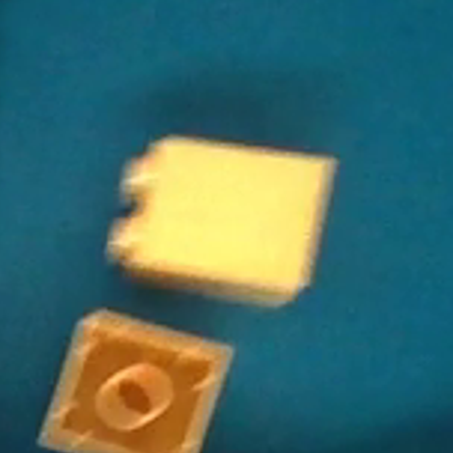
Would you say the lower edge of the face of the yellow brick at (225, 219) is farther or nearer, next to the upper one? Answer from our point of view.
nearer
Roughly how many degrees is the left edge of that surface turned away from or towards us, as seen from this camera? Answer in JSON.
{"direction": "towards", "degrees": 4}
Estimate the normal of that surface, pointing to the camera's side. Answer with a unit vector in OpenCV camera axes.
x=0.07, y=-0.20, z=-0.98
